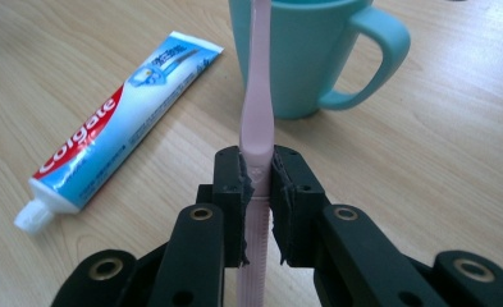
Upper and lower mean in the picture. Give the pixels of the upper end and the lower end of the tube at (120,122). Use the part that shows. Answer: (204,29) and (24,230)
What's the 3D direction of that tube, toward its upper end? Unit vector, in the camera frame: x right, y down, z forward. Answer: x=0.40, y=-0.75, z=0.52
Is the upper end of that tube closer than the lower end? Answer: no
